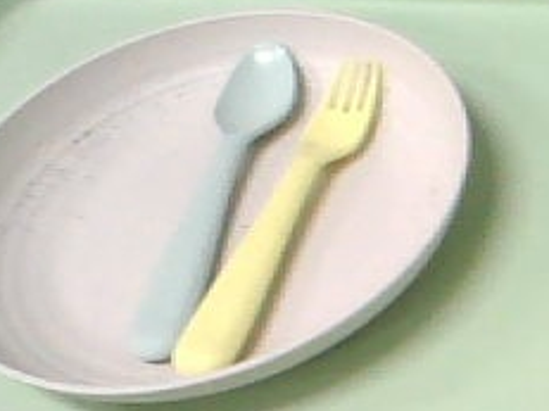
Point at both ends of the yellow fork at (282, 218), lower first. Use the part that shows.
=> (189, 377) and (373, 62)
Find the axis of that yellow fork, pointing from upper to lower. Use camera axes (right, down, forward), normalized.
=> [-0.41, 0.69, -0.60]
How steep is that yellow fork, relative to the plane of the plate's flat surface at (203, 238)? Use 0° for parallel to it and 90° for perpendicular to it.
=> 1 degree
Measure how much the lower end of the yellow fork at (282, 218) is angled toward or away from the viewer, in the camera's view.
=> 37 degrees toward the viewer
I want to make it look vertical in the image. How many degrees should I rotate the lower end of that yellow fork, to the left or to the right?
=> turn it 30 degrees to the right
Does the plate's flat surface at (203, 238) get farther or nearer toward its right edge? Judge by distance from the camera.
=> nearer
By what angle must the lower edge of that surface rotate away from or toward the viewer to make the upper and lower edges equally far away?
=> turn it 47 degrees away from the viewer
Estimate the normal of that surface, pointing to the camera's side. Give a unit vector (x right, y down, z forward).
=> [-0.28, -0.71, -0.64]
